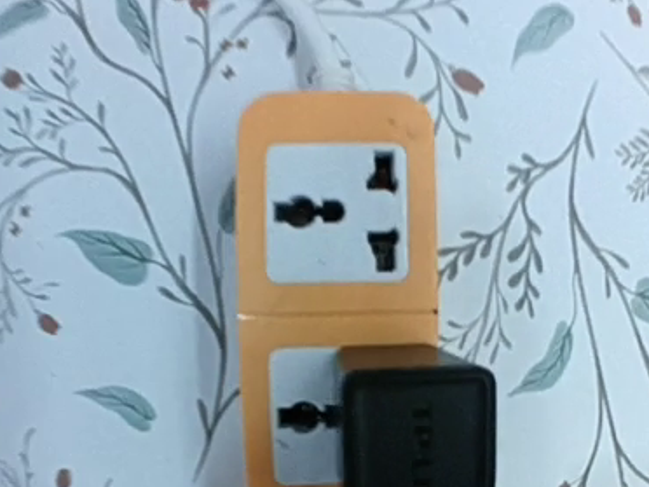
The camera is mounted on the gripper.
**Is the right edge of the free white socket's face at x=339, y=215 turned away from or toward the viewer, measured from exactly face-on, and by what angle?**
2 degrees away from the viewer

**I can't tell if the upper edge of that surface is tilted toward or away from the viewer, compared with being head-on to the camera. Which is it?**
Away from the viewer

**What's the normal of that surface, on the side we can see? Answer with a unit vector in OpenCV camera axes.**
(0.00, -0.10, -0.99)

